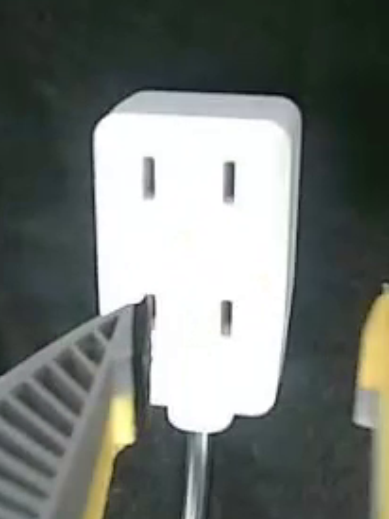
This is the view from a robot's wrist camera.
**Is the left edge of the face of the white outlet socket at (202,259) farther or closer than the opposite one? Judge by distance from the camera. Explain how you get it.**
Normal (right, down, forward): [-0.19, 0.37, -0.91]
Result: farther

